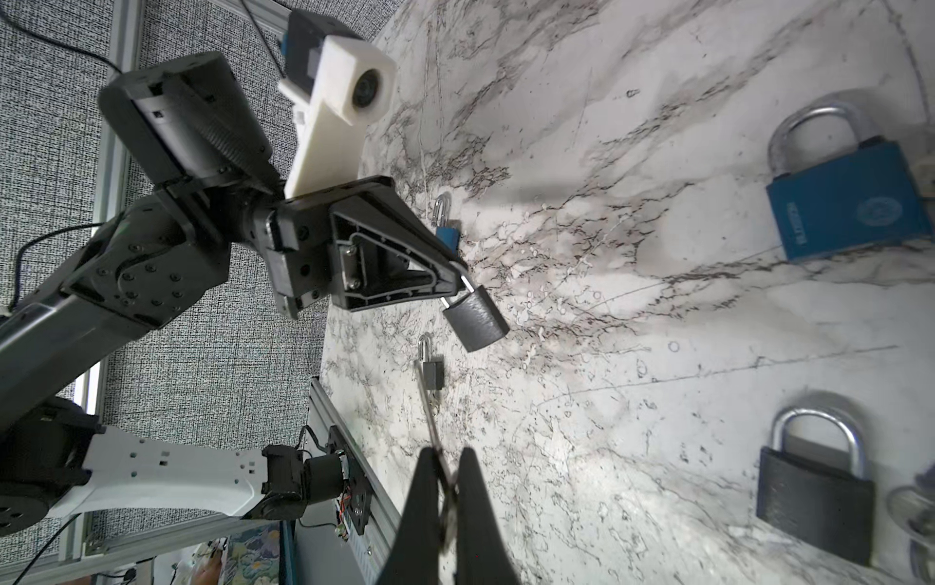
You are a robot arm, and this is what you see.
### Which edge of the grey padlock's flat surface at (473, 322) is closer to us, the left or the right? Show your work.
Normal (right, down, forward): (-0.38, 0.26, -0.89)
Result: the right edge

